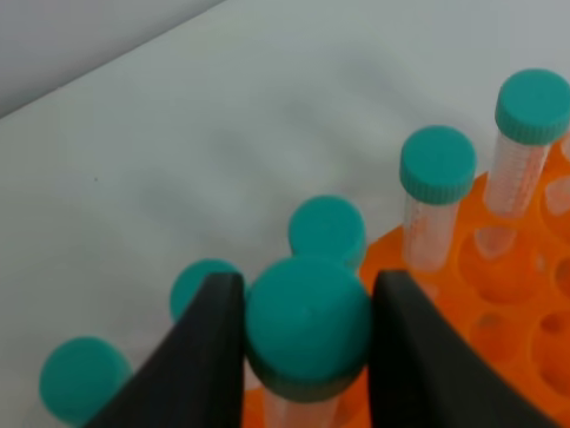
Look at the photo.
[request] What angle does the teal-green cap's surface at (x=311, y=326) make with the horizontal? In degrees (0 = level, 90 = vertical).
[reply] 7 deg
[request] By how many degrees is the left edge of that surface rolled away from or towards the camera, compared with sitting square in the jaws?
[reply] 0 deg
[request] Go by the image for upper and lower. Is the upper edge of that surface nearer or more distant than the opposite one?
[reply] more distant
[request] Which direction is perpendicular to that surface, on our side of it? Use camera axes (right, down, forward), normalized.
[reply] x=-0.01, y=-0.52, z=-0.85
